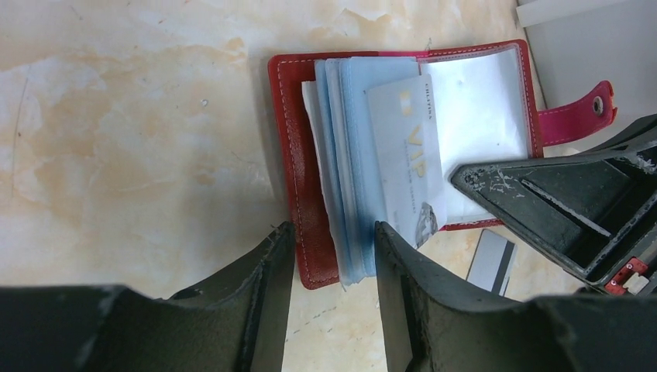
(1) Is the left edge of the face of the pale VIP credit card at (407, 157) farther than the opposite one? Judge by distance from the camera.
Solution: Nope.
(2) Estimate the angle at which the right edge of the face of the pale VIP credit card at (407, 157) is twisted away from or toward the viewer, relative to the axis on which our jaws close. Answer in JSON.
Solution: {"direction": "away", "degrees": 36}
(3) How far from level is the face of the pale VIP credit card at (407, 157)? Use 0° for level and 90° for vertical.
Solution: 5°.
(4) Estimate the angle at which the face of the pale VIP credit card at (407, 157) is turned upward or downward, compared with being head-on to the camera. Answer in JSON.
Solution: {"direction": "none", "degrees": 0}
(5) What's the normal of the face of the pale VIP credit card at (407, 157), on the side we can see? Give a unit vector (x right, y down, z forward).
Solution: [0.58, 0.06, -0.82]
